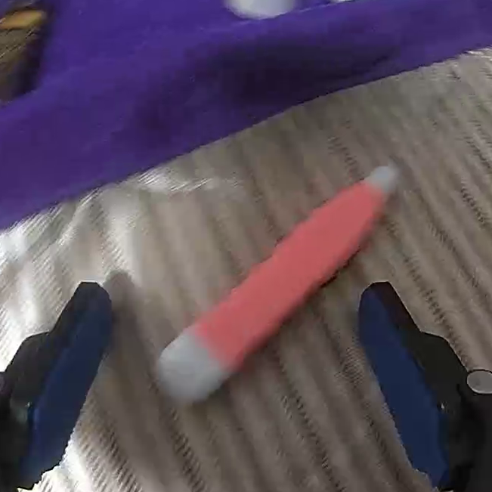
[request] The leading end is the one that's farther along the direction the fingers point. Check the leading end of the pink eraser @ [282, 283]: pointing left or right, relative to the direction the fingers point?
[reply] right
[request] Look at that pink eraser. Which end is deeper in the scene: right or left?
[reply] right
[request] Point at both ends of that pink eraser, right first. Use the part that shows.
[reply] [394, 168] and [164, 391]
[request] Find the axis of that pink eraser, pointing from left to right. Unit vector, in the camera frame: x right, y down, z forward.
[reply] x=0.71, y=-0.64, z=0.28
